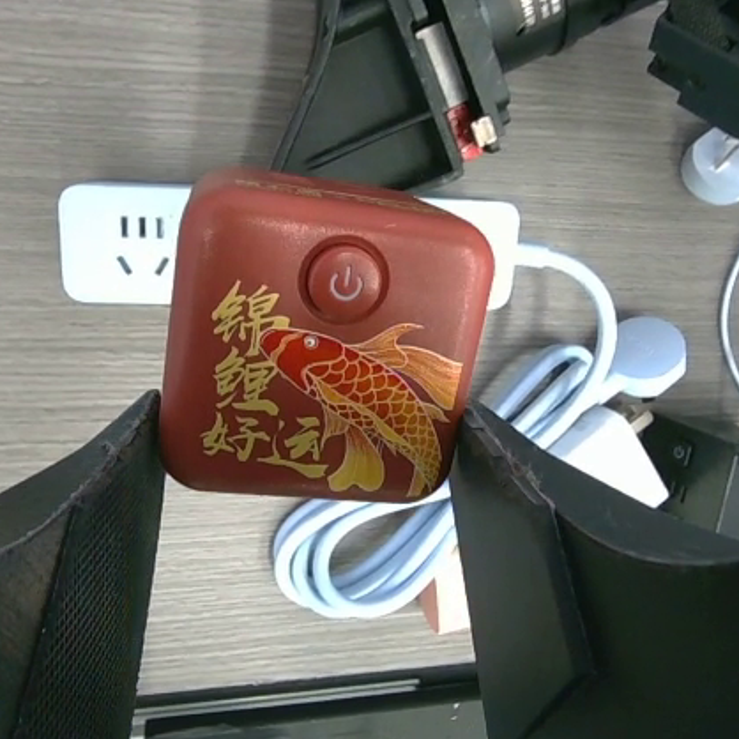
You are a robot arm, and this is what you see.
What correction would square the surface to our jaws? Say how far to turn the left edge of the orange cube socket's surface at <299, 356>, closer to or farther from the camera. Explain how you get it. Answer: Normal (right, down, forward): (0.16, 0.27, -0.95)
Line between the fingertips: (1.00, 0.00, 0.07)
Result: Turn it farther from the camera by 5 degrees.
